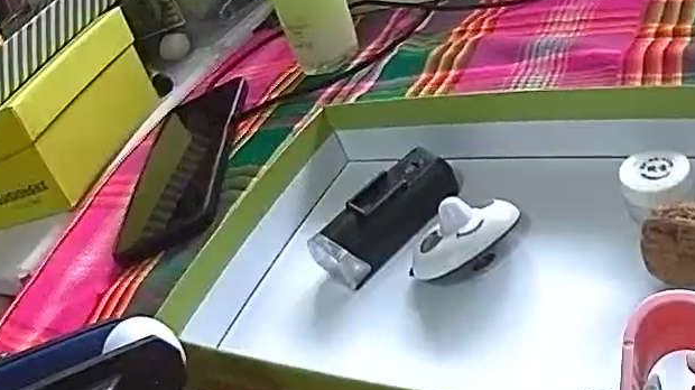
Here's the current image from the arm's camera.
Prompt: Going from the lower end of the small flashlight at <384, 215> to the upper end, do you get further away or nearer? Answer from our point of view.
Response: further away

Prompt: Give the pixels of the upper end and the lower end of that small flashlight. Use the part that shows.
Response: <443, 157> and <328, 275>

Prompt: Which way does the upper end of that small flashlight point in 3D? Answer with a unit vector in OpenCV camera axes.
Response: [0.69, -0.65, 0.32]

